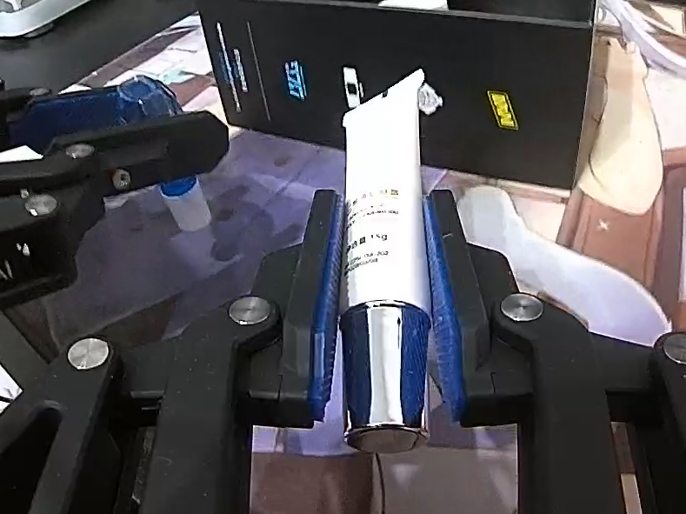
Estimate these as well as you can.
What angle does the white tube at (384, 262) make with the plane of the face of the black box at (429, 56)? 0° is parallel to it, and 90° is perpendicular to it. 66 degrees.
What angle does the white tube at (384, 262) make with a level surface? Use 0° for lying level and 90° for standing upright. 3 degrees.
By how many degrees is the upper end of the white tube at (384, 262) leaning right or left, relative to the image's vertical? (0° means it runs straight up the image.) Left by 1 degree.
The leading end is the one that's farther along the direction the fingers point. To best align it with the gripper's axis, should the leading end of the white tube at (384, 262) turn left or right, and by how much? 0 degrees.
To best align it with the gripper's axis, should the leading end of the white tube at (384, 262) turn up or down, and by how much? Turn it down by 17 degrees.
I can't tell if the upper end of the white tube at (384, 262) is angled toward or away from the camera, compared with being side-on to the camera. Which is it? Away from the camera.
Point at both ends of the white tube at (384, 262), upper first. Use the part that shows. (381, 71) and (387, 451)
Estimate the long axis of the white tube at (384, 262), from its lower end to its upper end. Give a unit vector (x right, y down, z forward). (0.05, -0.78, 0.63)
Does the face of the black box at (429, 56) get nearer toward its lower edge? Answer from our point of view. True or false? False.
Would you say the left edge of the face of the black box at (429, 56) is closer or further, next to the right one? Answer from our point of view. Further.
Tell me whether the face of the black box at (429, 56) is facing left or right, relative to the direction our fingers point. Left.
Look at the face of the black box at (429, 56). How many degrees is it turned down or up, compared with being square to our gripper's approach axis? Down by 15 degrees.
